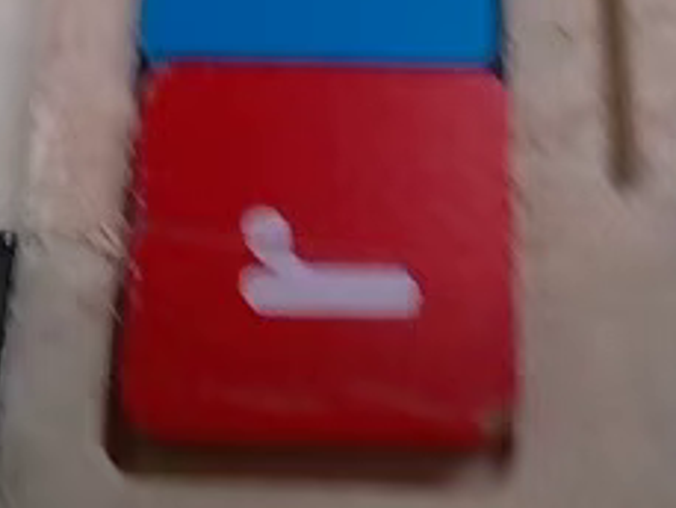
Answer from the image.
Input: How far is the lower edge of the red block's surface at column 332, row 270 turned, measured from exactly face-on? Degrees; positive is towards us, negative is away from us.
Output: 17
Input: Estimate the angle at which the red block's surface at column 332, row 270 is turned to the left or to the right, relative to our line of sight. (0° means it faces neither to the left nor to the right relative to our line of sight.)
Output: 1 degree to the right
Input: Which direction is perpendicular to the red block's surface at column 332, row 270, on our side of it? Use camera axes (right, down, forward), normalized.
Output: [0.02, -0.31, -0.95]
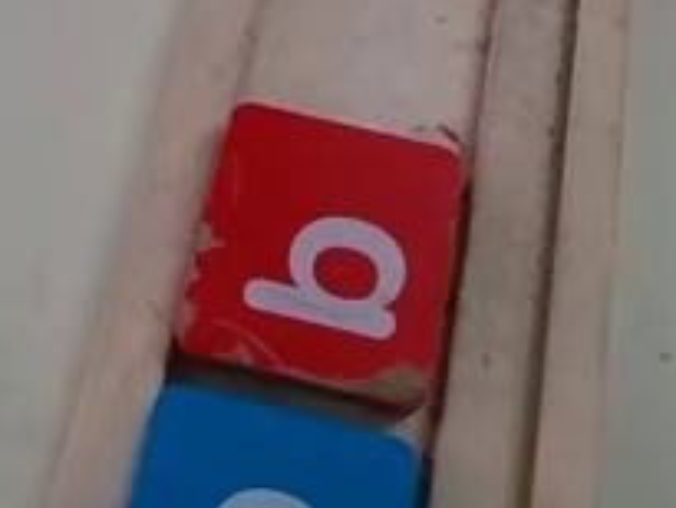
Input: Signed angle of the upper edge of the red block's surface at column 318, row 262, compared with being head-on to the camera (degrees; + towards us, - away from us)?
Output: -15
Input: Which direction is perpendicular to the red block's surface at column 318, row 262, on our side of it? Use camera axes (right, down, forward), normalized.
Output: [0.05, -0.26, -0.96]
